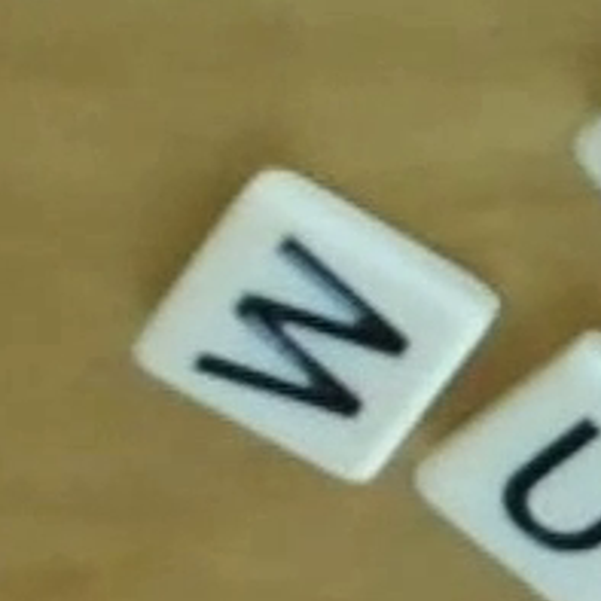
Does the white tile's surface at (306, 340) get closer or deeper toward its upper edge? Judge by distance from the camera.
closer
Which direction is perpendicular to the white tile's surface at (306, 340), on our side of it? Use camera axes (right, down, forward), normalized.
(-0.38, 0.47, -0.80)
